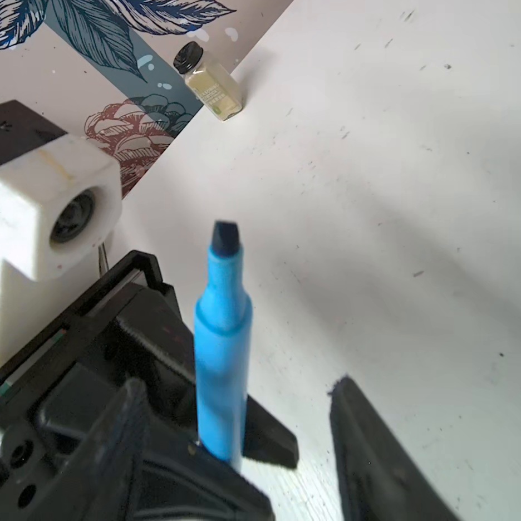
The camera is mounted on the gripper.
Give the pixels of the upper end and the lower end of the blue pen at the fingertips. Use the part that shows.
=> column 224, row 221 and column 220, row 469
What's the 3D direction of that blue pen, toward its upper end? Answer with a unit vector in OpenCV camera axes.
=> x=0.07, y=-0.74, z=-0.66
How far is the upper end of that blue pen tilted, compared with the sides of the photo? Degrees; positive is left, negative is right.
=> -1
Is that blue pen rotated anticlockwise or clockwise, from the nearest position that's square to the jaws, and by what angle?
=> 2° clockwise
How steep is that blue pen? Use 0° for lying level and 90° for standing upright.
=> 47°
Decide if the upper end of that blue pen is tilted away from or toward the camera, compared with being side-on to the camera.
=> toward the camera
